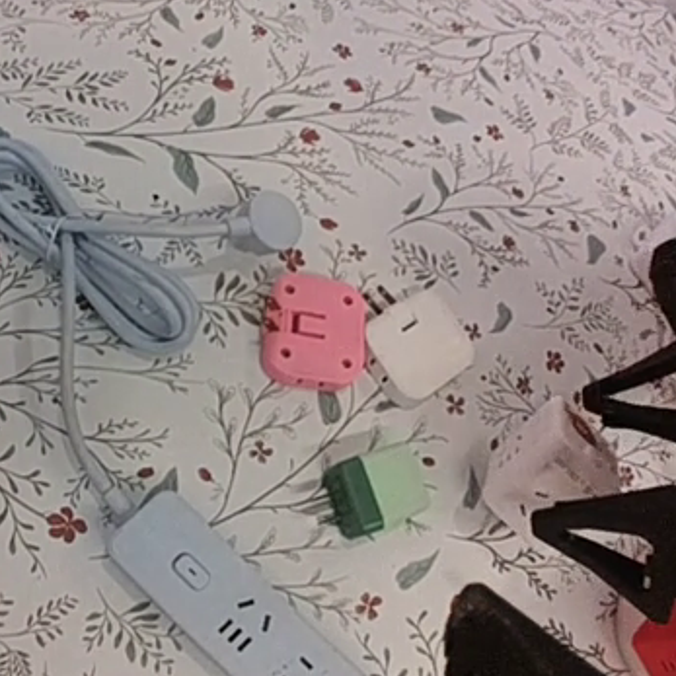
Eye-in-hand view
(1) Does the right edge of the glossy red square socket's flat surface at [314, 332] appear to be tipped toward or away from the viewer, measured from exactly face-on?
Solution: Away from the viewer
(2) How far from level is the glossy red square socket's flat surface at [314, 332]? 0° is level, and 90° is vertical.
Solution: 1 degree
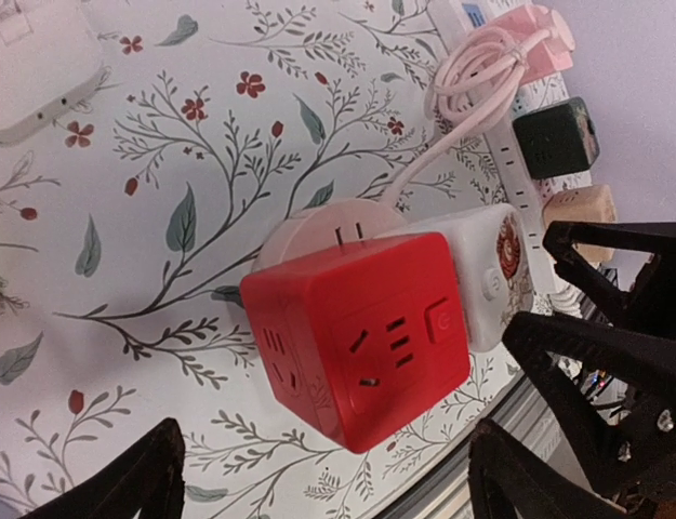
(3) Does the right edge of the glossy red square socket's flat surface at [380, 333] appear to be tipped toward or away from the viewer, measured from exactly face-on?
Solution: Away from the viewer
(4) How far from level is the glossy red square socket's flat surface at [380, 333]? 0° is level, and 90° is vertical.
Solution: 4 degrees
